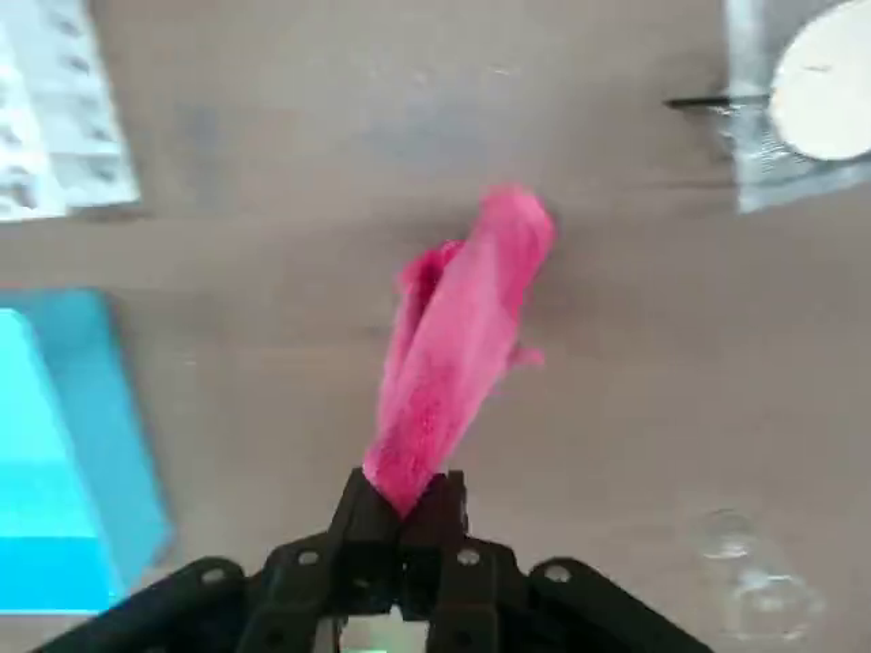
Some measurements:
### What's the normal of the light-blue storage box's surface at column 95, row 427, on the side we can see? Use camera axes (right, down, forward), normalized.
[1.00, -0.06, -0.05]

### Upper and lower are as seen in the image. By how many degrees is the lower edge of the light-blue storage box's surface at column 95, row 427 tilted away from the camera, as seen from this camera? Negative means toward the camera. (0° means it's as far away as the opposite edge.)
0

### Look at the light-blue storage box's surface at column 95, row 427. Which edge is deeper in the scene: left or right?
right

